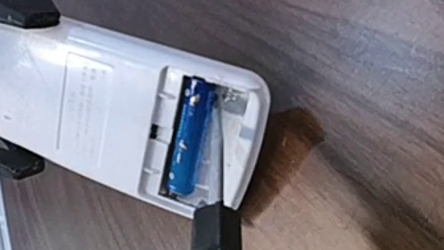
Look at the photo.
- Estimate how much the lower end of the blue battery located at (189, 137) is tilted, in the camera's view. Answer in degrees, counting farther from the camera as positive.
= 22
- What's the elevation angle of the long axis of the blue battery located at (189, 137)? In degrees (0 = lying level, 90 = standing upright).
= 17°
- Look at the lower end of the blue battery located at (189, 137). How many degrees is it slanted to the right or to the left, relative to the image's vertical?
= to the left by 11°
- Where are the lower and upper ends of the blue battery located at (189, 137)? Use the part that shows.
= (178, 195) and (200, 78)
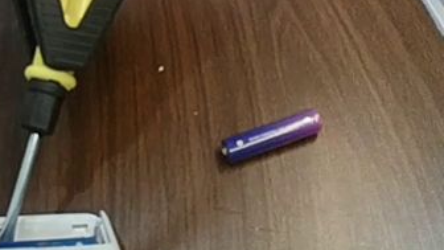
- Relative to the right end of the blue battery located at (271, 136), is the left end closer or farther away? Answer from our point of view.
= closer
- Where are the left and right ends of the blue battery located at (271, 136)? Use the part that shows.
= (221, 152) and (321, 119)
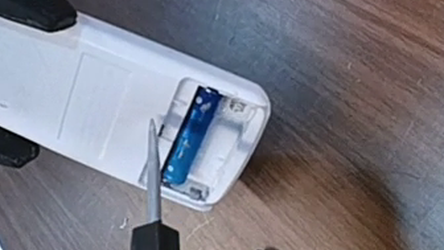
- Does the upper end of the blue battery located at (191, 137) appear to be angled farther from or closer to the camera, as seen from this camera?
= closer to the camera
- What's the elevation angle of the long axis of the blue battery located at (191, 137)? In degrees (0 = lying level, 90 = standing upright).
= 24°
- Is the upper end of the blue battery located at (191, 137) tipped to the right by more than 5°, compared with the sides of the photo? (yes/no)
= yes
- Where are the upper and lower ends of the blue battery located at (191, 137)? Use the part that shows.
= (211, 88) and (170, 185)
